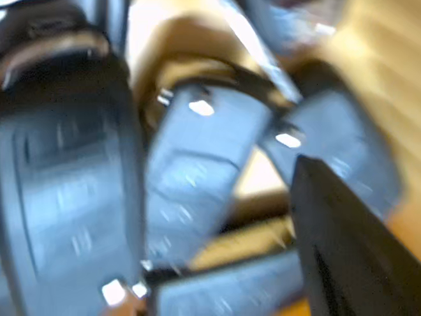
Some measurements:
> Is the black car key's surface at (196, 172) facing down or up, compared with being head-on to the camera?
down
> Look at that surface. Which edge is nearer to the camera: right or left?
the left edge
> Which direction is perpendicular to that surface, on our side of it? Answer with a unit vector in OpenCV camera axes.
[0.32, 0.67, -0.67]
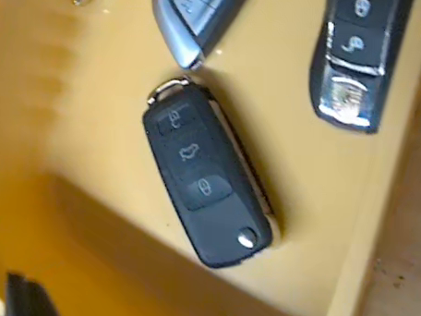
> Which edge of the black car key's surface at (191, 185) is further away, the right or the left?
the left edge
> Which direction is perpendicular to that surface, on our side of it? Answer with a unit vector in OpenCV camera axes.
[-0.42, -0.01, -0.91]
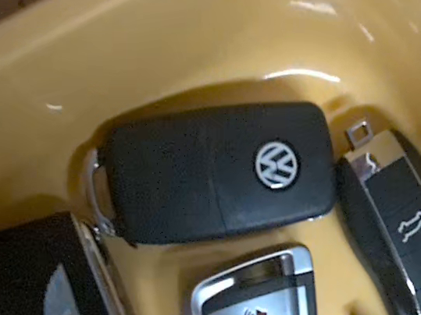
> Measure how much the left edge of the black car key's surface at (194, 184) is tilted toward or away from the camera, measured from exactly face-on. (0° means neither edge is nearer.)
1 deg toward the camera
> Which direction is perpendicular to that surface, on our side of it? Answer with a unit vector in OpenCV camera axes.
[0.05, -0.11, -0.99]
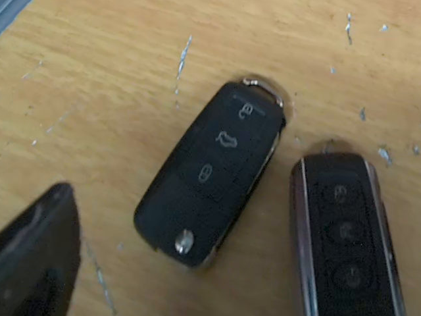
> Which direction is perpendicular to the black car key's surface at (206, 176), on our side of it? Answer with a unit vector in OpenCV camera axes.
[-0.10, -0.34, -0.93]
